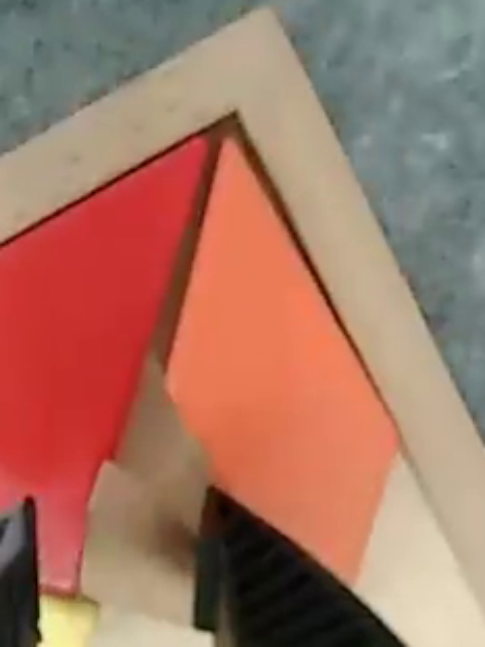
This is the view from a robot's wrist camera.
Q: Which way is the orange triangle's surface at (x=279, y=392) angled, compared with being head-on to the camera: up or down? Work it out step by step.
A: Normal (right, down, forward): [0.12, 0.16, -0.98]
Result: Down.
